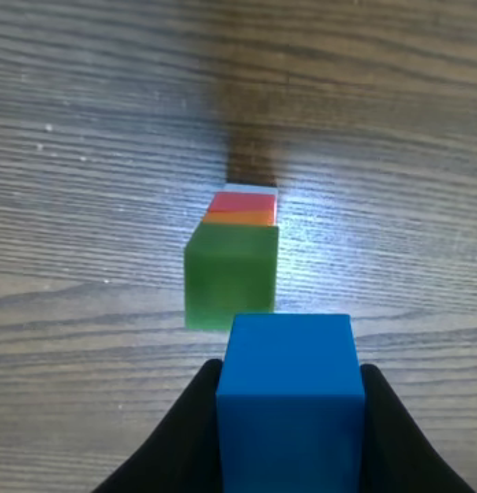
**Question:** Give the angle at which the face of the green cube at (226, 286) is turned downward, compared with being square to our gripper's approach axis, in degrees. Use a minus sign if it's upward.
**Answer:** -9

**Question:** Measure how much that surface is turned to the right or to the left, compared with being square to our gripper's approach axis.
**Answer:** 3° to the right

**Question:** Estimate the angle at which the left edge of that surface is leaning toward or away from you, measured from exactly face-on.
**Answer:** 6° away from me

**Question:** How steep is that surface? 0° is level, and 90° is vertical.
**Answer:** 2°

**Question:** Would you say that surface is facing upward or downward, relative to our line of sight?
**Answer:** downward

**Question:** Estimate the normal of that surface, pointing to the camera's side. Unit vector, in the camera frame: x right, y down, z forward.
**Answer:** (-0.07, 0.32, -0.94)

